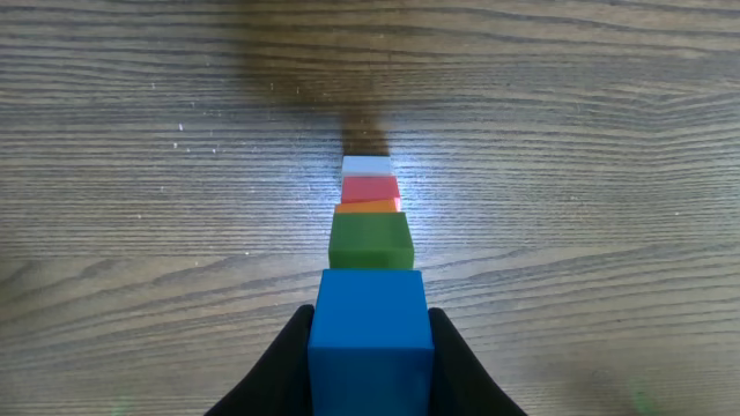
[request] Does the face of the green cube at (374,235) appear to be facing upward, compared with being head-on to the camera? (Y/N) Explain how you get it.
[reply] Normal (right, down, forward): [0.00, -0.88, -0.47]
Result: Y
